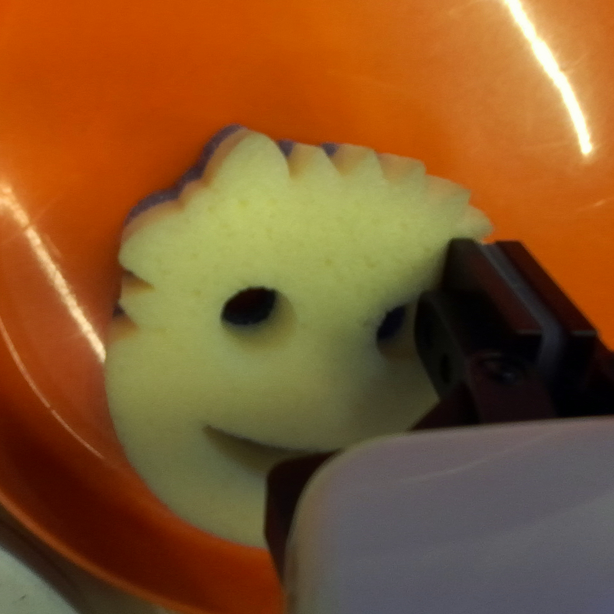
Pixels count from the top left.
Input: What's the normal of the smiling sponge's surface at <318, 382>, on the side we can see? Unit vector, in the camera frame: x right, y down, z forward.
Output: [0.16, 0.36, -0.92]
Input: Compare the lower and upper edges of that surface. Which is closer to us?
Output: The upper edge.
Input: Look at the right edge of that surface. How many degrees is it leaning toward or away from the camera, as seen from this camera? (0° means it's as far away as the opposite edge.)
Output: Away from the camera by 11°.
